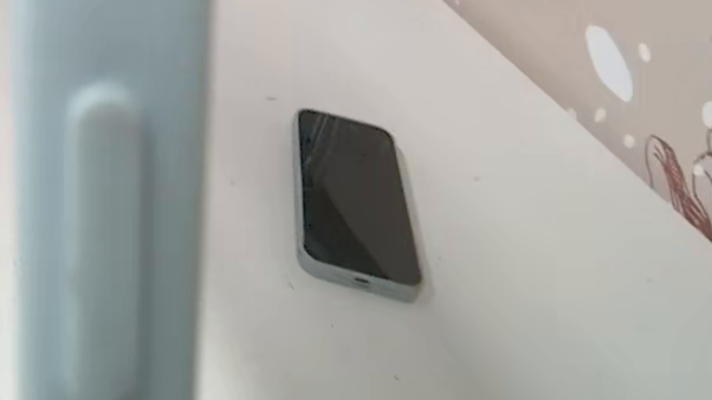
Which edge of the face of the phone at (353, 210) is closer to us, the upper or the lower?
The lower edge.
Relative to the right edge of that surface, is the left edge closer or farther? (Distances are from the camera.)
Closer.
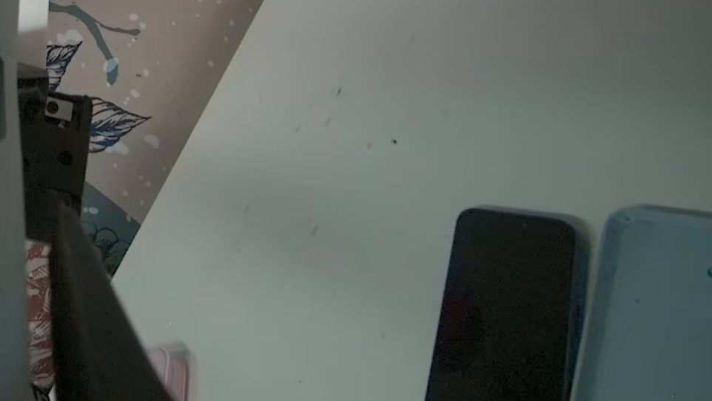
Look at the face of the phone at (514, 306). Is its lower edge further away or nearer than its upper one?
Nearer.
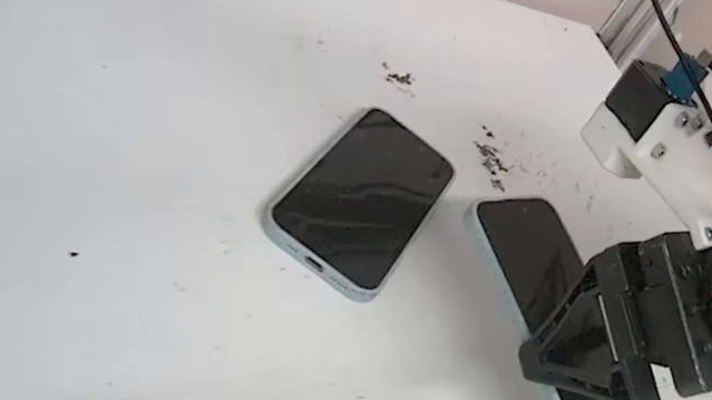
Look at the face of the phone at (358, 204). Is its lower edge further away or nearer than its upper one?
Nearer.
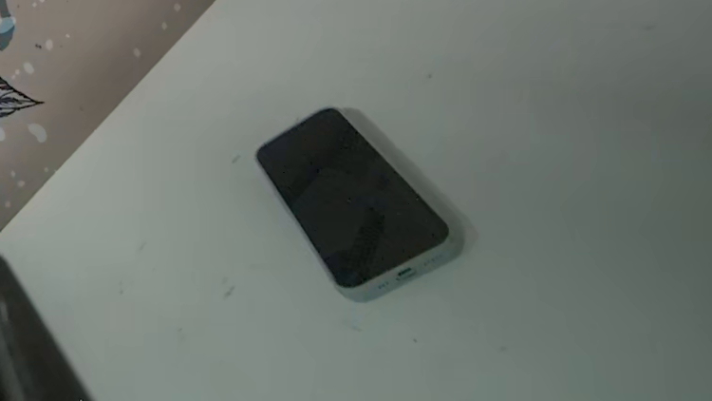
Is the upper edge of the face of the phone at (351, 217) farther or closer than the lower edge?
Farther.
